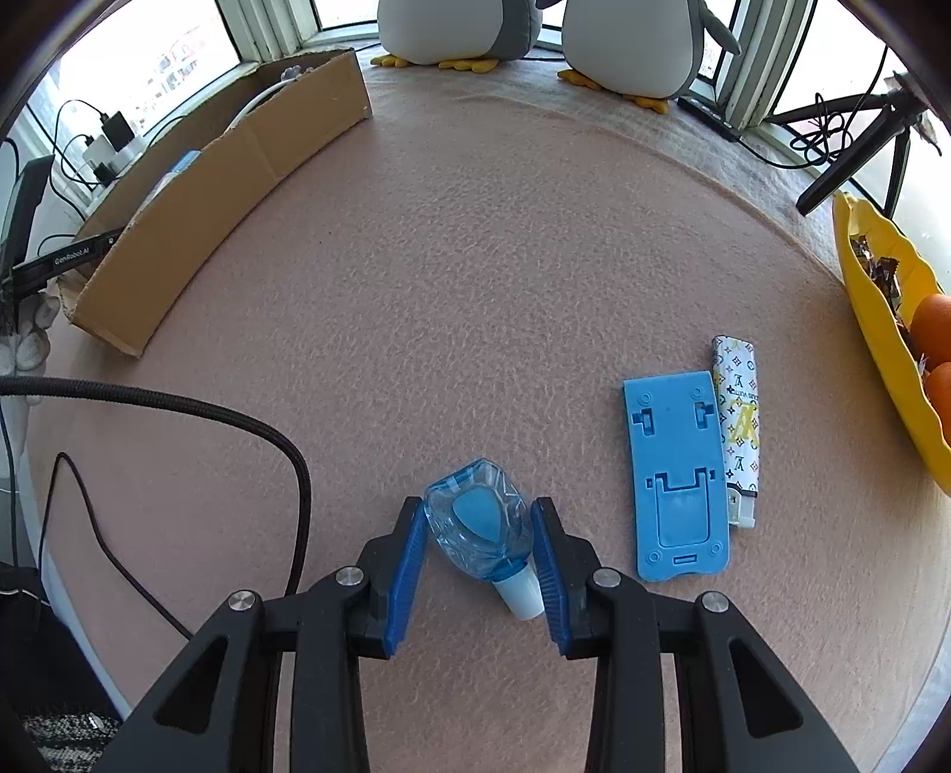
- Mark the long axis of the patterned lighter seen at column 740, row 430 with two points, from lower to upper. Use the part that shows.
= column 741, row 528 and column 728, row 334
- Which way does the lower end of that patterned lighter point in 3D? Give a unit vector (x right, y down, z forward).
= (-0.12, 0.93, -0.34)
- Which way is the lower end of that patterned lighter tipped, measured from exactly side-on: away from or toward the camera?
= toward
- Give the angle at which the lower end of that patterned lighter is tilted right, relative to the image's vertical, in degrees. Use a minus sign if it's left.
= 4
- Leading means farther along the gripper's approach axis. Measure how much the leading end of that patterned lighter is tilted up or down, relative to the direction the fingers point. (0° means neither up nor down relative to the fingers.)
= up by 59°
